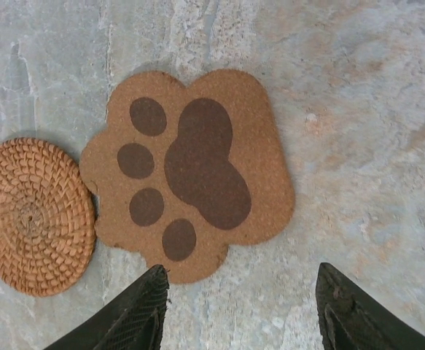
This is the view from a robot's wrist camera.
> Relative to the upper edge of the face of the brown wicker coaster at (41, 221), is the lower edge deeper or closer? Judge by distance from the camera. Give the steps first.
Normal (right, down, forward): x=-0.37, y=0.08, z=-0.93
Result: Deeper
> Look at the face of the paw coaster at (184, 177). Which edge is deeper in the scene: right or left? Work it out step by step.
Normal (right, down, forward): x=-0.35, y=0.07, z=-0.93
Result: Left
